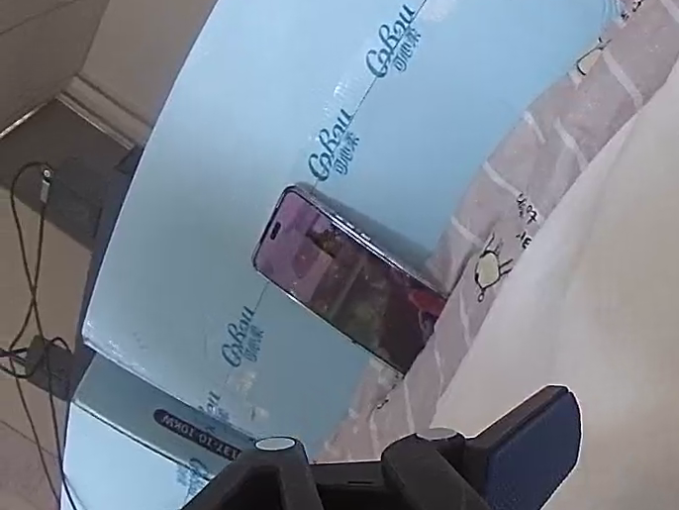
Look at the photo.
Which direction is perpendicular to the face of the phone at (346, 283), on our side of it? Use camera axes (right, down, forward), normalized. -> (-0.37, 0.26, -0.89)
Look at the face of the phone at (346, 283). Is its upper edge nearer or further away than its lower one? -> nearer
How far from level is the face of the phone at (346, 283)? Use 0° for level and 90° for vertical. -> 75 degrees
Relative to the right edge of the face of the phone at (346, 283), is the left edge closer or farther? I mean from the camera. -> farther
